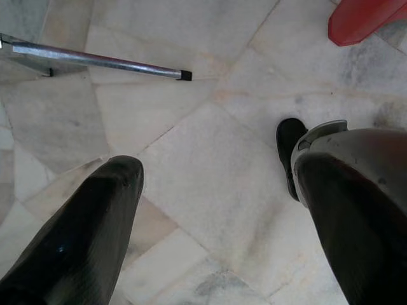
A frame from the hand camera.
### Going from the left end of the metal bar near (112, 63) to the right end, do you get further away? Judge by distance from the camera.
yep

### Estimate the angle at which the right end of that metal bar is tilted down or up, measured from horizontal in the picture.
9° down

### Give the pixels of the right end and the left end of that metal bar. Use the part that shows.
(191, 76) and (12, 47)

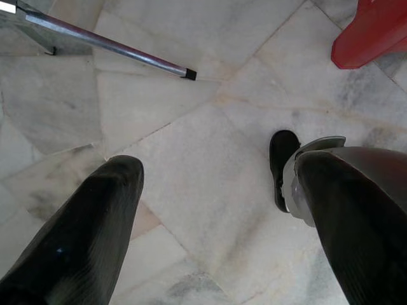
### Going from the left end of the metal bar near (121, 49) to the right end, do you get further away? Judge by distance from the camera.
yep

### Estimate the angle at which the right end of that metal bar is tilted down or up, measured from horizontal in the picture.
20° down

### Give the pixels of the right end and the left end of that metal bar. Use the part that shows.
(196, 76) and (24, 12)

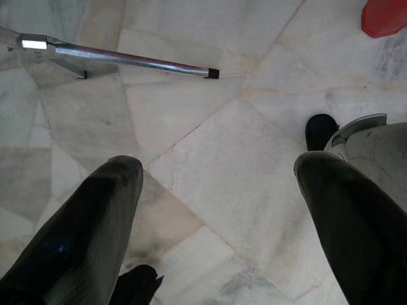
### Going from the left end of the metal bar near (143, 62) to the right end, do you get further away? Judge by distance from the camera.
yep

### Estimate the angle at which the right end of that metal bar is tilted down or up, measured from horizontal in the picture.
9° down

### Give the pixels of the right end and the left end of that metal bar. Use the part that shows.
(218, 74) and (55, 47)

